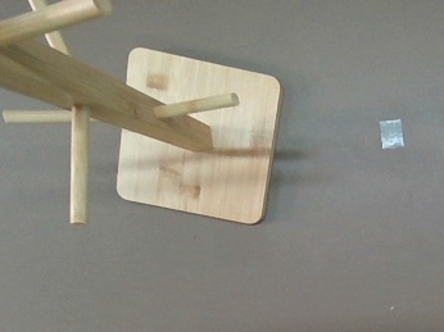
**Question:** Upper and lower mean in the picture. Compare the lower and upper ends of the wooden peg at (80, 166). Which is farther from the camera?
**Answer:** Upper.

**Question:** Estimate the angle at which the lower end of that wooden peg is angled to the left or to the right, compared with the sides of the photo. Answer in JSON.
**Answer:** {"direction": "left", "degrees": 2}

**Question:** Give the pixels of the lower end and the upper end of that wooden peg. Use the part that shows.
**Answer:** (78, 224) and (81, 104)

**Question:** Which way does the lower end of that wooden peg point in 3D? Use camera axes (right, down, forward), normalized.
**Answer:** x=-0.03, y=0.91, z=-0.40

